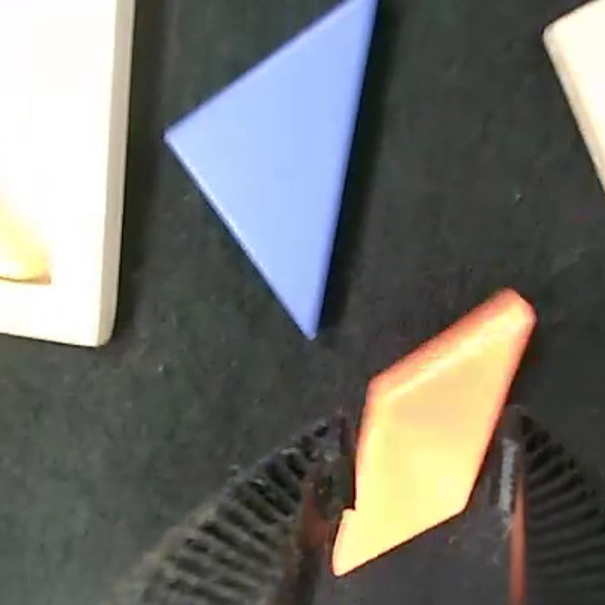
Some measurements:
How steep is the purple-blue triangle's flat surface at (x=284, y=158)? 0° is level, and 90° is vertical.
2 degrees

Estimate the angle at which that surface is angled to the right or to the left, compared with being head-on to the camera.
6 degrees left

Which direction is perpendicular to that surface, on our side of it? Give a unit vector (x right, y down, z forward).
x=-0.08, y=0.21, z=-0.97

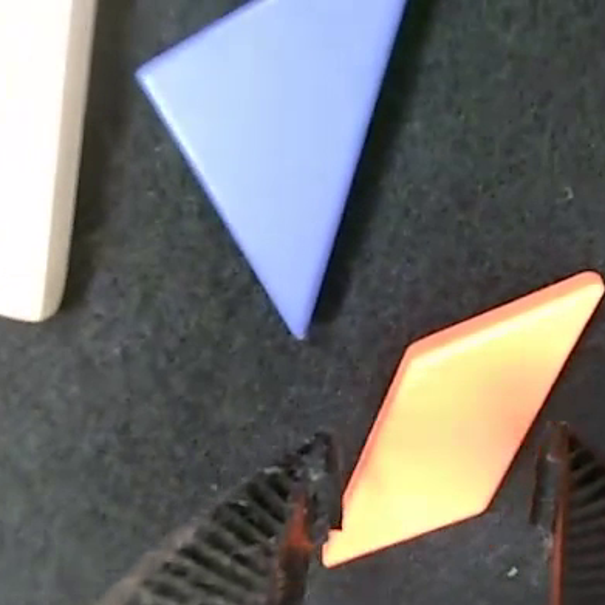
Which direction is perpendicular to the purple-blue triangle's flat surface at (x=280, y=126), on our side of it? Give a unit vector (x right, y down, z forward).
x=-0.07, y=0.33, z=-0.94

